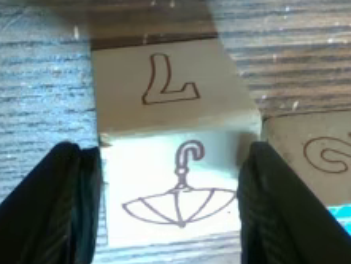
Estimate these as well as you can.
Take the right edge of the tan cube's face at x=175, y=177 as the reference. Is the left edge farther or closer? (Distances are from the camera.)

closer

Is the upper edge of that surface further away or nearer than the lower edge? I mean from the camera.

nearer

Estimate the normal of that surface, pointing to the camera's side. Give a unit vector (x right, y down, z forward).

(0.16, 0.56, -0.82)

